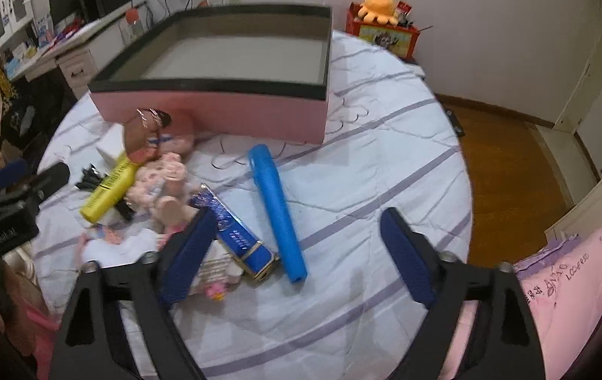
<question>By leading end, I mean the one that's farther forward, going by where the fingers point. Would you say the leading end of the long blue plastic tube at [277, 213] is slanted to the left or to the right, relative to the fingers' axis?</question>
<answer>left</answer>
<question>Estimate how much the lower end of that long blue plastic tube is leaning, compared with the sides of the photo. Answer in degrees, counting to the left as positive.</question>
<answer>-18</answer>
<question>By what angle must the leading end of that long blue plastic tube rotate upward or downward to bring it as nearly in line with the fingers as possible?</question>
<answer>turn it down by 36 deg</answer>
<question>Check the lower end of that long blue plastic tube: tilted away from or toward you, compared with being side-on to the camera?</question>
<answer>toward</answer>
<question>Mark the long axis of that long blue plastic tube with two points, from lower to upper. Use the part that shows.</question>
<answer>[300, 281] and [257, 145]</answer>
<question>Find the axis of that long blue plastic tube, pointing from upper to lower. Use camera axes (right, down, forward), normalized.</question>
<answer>[0.32, 0.84, -0.45]</answer>
